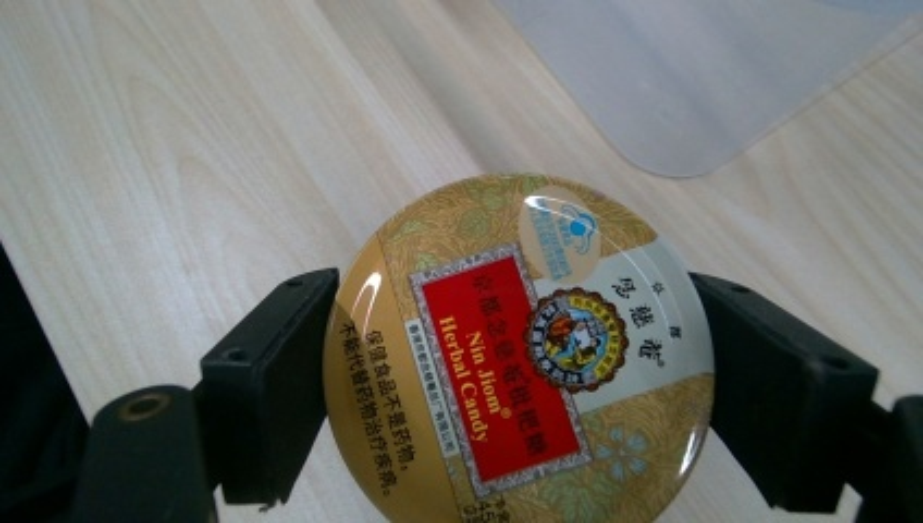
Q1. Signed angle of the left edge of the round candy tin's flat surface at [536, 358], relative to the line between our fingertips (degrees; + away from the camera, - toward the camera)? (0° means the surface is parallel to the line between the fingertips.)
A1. 2

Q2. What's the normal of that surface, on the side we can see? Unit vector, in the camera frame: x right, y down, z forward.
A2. [-0.02, -0.16, -0.99]

